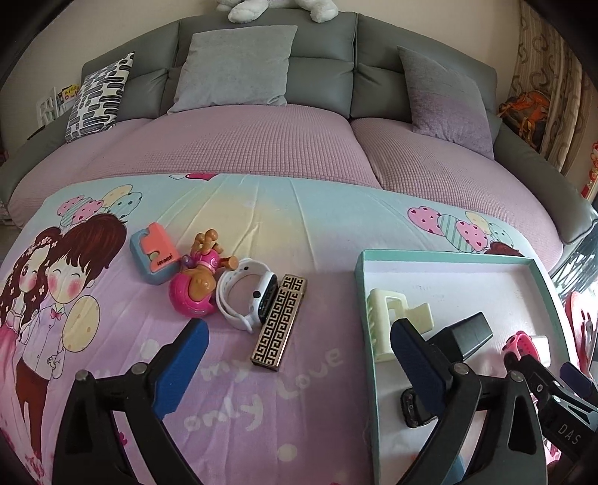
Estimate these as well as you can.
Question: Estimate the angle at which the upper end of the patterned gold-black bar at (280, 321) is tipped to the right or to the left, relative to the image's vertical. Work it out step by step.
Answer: Ends: upper (296, 275); lower (262, 367)
Result: right by 20 deg

